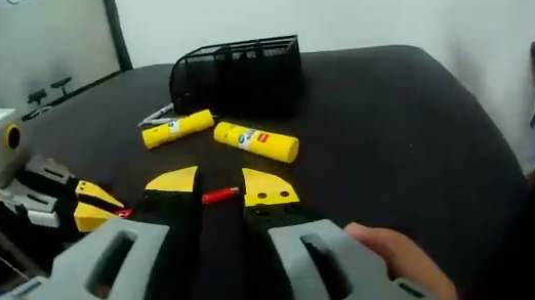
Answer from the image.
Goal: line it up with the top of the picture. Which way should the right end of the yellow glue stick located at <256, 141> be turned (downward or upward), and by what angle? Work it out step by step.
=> Ends: right <297, 151>; left <214, 129>
Result: Turn it up by 15°.
